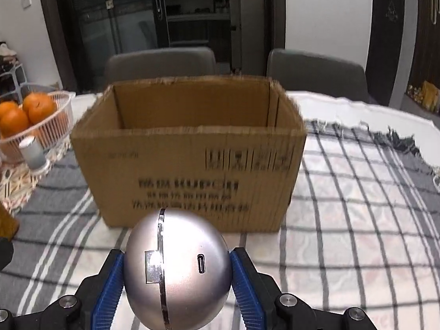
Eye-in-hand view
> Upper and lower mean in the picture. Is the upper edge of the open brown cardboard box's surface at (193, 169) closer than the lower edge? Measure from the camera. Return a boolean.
True
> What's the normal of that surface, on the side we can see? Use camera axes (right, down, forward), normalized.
x=0.00, y=0.63, z=-0.78
